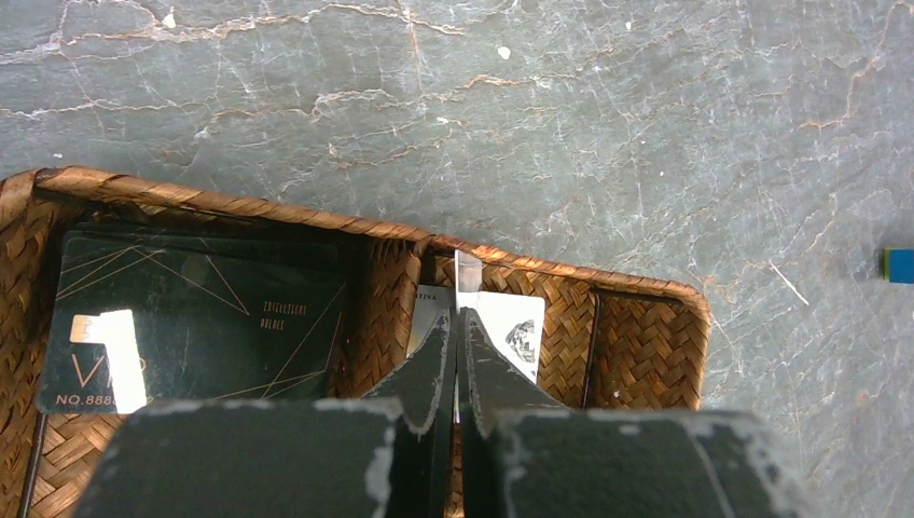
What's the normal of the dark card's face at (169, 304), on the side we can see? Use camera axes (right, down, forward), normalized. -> (0.47, -0.04, -0.88)
